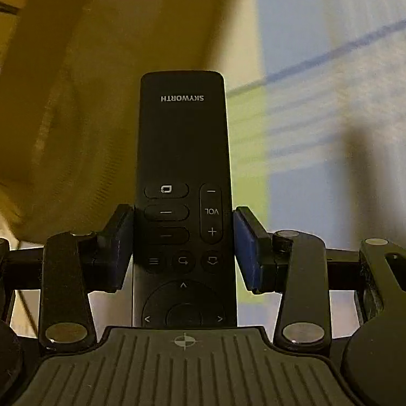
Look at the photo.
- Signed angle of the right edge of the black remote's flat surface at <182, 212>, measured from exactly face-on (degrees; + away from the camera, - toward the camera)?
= 0
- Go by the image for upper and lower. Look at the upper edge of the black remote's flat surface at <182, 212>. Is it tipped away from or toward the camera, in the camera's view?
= Away
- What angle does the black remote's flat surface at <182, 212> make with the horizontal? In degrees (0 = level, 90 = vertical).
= 46°
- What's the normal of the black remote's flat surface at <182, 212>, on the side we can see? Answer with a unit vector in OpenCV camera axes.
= x=0.04, y=-0.32, z=-0.95
